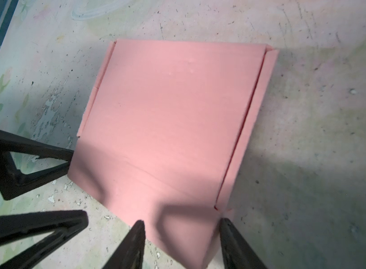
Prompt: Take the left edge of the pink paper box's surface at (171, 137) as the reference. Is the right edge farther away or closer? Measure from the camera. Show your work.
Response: Normal (right, down, forward): [-0.37, -0.21, -0.90]
Result: closer

